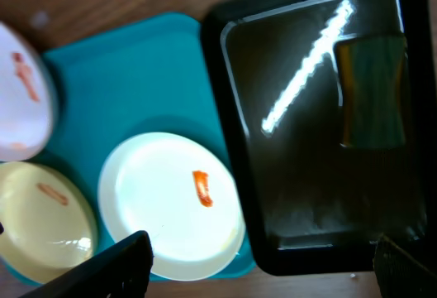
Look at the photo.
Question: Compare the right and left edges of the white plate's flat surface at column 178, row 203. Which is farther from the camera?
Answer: Left

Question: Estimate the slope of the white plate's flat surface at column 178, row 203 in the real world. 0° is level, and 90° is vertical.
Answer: 1°

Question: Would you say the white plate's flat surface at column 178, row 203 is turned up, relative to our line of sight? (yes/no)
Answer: No

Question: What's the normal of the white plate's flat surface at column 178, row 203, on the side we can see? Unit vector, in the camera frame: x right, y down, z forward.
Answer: (-0.35, 0.24, -0.91)

